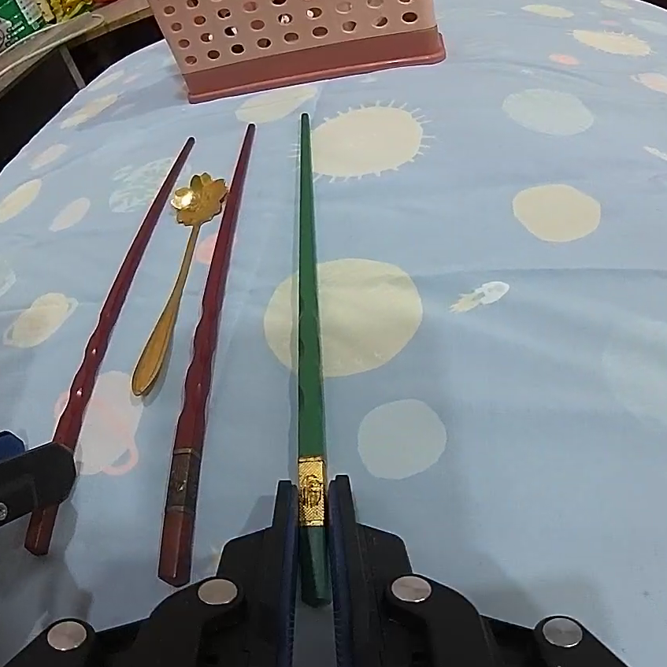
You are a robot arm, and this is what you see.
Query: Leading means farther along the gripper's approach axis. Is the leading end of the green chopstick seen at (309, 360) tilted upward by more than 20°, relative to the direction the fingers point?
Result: Yes
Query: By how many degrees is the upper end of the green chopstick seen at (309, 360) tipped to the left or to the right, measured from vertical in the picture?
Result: 1° left
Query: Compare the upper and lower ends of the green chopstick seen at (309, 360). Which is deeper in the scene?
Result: Upper
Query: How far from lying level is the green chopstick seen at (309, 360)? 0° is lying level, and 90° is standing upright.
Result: 2°
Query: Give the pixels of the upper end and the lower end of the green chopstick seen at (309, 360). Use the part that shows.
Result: (304, 113) and (315, 606)
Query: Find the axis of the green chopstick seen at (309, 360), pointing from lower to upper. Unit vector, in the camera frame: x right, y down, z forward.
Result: [-0.05, -0.76, 0.64]
